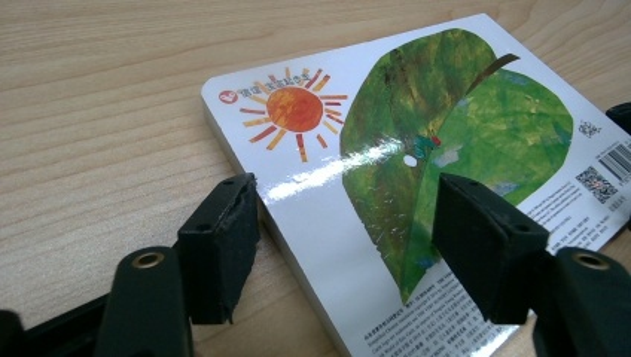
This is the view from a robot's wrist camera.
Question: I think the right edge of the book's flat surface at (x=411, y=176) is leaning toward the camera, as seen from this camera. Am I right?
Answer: no

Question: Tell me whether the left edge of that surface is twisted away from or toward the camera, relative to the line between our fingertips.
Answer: toward the camera

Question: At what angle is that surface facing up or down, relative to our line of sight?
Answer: 33° up

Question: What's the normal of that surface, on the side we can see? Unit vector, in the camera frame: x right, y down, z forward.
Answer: [0.18, -0.48, -0.86]

